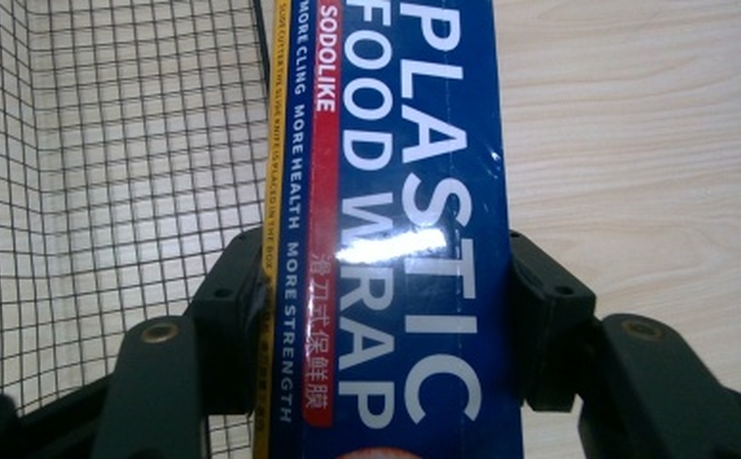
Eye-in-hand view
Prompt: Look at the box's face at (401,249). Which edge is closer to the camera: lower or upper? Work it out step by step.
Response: Normal (right, down, forward): [0.21, -0.23, -0.95]
Result: the lower edge

